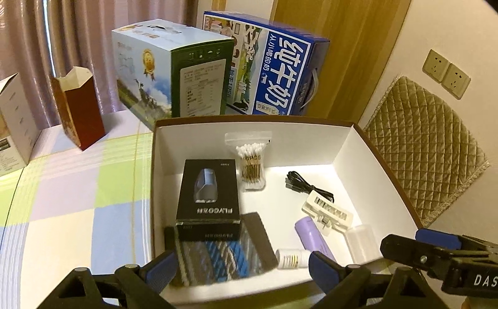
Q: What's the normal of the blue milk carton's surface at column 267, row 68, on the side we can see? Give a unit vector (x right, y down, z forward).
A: (-0.62, 0.44, -0.65)
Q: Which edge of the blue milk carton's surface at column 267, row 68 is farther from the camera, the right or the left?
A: Left.
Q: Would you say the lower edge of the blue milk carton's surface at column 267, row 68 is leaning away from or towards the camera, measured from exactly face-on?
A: Away.
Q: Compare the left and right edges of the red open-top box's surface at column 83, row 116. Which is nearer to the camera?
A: Left.
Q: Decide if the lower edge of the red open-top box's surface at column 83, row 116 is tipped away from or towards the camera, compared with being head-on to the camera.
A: Away.
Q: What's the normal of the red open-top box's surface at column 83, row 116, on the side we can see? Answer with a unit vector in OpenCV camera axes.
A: (0.85, 0.47, -0.25)
